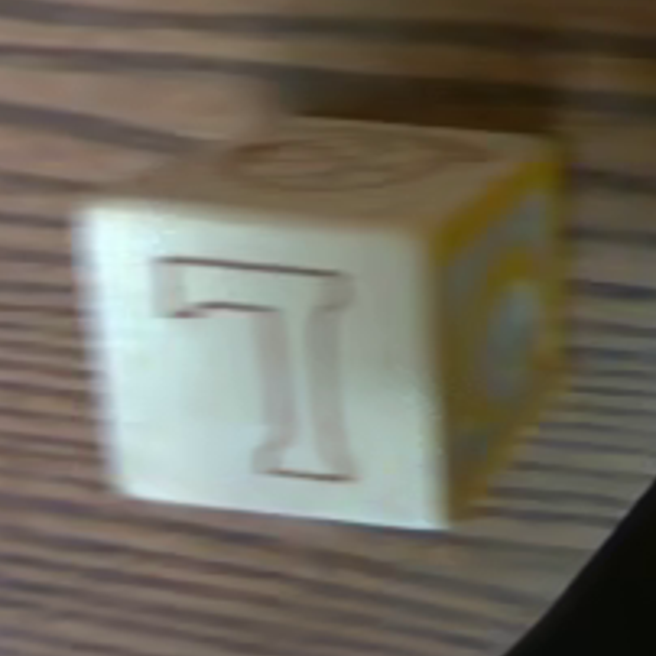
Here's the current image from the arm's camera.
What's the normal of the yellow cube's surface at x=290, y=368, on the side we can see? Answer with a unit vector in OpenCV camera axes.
x=-0.51, y=0.39, z=-0.77
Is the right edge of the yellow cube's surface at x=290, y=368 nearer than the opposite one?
Yes.
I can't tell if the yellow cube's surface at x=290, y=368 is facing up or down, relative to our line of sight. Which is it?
Down.
